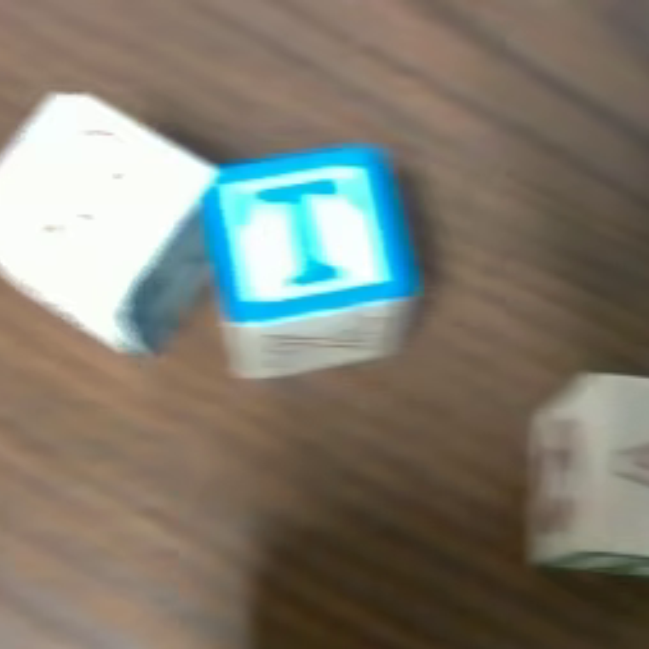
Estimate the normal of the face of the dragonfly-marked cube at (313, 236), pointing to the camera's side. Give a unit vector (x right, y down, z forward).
(0.03, -0.35, -0.94)
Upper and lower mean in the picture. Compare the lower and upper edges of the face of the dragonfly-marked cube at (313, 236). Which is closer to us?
the lower edge
